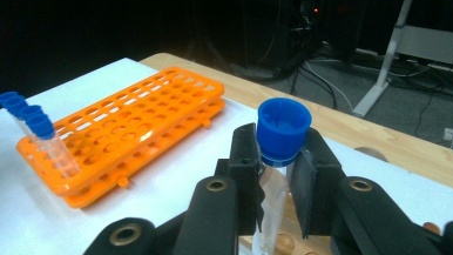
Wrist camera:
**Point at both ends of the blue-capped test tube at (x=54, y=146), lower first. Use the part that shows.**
(x=73, y=175) and (x=34, y=115)

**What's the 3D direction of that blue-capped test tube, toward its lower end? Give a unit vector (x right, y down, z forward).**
[0.01, 0.76, 0.65]

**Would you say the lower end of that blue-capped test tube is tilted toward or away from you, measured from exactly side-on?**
away from me

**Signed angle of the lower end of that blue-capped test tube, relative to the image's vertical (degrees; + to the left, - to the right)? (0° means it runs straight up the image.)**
-33

